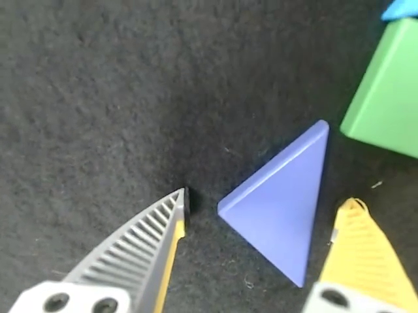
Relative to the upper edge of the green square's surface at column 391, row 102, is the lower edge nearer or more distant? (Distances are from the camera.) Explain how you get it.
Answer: Normal (right, down, forward): [-0.05, 0.38, -0.92]
Result: more distant
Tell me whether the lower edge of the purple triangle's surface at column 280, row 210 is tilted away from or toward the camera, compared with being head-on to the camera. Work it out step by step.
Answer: Normal (right, down, forward): [-0.02, 0.38, -0.92]
Result: away from the camera
